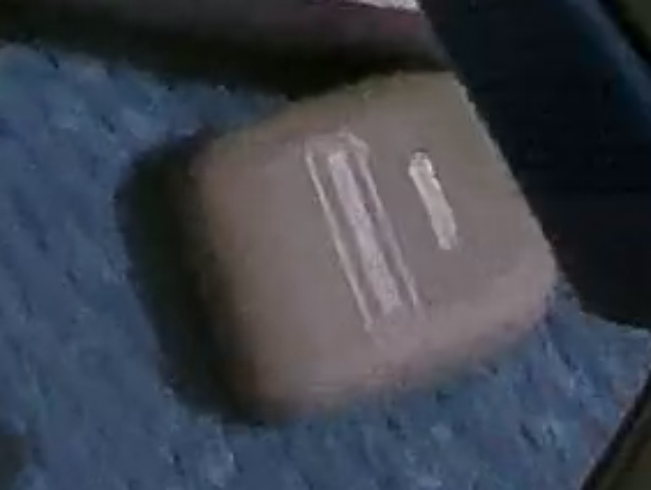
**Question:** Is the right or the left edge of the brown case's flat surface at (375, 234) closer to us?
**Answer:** left

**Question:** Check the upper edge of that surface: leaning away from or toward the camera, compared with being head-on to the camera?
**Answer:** away

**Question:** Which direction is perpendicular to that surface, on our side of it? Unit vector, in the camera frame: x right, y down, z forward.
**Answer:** (0.22, -0.33, -0.92)

